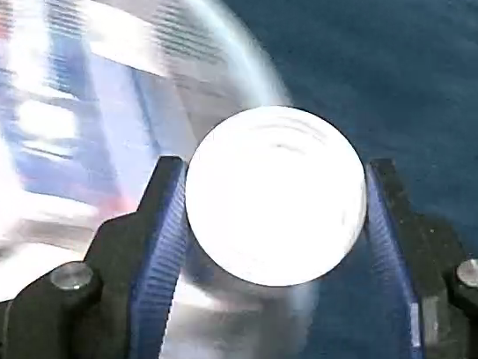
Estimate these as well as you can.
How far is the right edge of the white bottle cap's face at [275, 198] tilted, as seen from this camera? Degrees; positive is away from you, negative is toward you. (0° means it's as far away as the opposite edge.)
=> 5
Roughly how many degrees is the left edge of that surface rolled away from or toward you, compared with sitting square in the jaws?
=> Toward me by 4°
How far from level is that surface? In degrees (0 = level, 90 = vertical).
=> 15°
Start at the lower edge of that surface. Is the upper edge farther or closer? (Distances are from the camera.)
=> Farther
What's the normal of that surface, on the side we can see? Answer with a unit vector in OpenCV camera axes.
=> x=0.02, y=-0.23, z=-0.97
